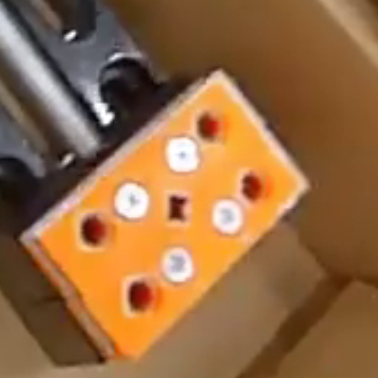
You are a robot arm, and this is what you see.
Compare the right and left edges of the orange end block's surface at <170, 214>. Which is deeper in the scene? Right
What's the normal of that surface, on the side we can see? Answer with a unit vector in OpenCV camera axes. x=0.42, y=-0.09, z=-0.90
